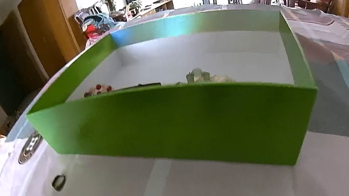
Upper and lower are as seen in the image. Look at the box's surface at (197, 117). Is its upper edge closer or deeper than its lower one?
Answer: closer
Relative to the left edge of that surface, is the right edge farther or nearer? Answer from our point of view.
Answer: nearer
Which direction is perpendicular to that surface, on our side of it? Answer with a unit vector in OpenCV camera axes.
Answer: x=-0.29, y=0.62, z=-0.73
